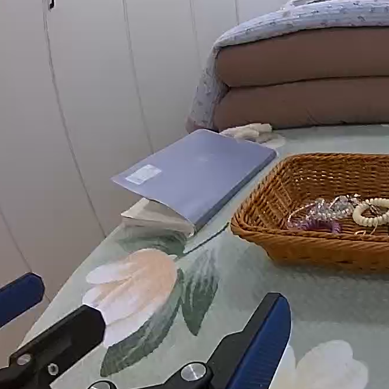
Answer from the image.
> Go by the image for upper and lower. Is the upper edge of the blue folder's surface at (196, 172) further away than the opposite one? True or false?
true
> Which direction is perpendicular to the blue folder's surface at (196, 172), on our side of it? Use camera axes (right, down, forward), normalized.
(-0.02, -0.83, -0.56)
